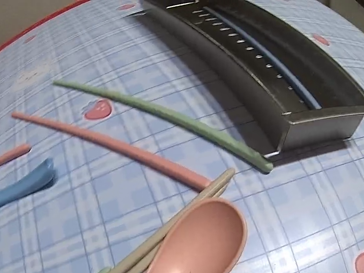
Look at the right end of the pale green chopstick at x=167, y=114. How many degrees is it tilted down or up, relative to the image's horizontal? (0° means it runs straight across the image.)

Down by 22 degrees.

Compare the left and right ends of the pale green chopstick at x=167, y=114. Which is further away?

The left end.

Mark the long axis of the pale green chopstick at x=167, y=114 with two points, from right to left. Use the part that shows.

x=271, y=169 and x=53, y=82

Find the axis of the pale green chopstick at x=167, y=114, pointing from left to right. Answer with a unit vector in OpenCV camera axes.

[0.81, 0.38, -0.44]

